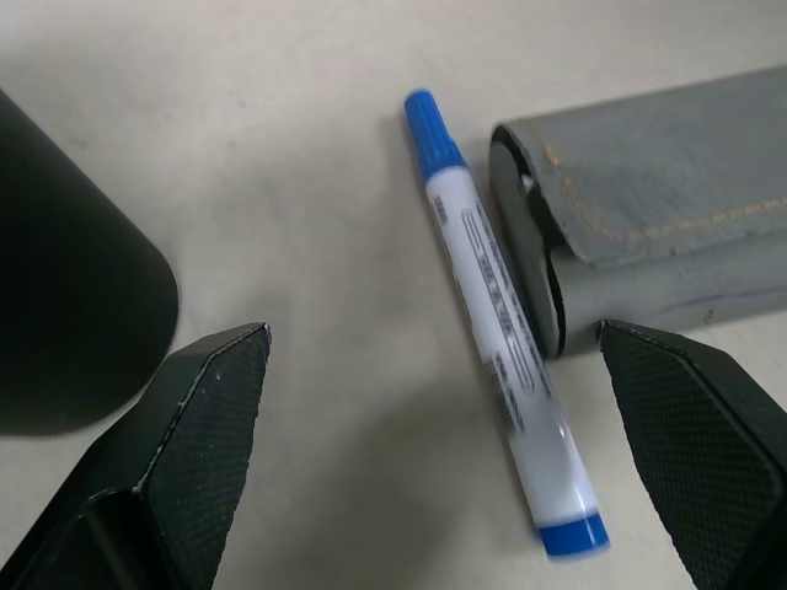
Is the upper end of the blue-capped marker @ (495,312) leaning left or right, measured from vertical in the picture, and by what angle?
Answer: 20° left.
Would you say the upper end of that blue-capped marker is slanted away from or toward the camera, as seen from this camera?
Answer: Away.
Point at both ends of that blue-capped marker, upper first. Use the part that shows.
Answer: (415,91) and (582,554)
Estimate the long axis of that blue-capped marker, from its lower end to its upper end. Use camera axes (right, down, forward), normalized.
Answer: [-0.25, -0.90, 0.36]
